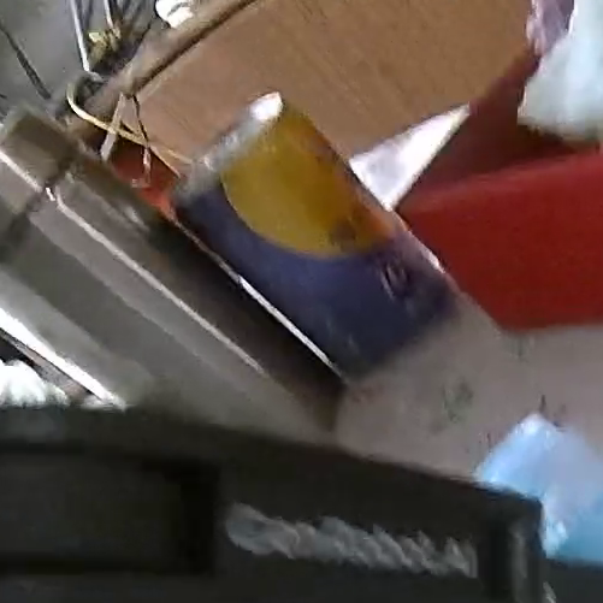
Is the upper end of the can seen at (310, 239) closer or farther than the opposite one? Closer
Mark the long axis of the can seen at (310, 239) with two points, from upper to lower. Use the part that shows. (214, 137) and (406, 344)
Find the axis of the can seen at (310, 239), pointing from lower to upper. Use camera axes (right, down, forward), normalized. [-0.64, -0.66, -0.39]
